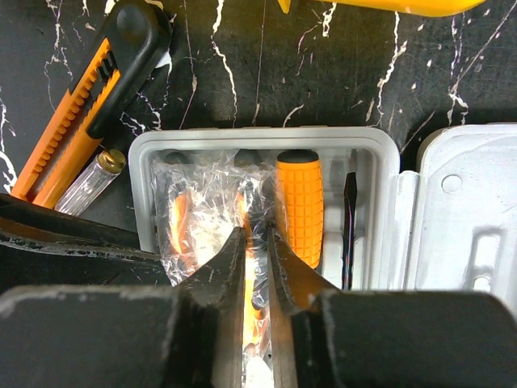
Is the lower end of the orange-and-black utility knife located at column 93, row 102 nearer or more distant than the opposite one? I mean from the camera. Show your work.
Ends: lower column 29, row 202; upper column 157, row 6
Axis, upper to lower (right, down, forward): [-0.68, 0.61, 0.40]
Result: more distant
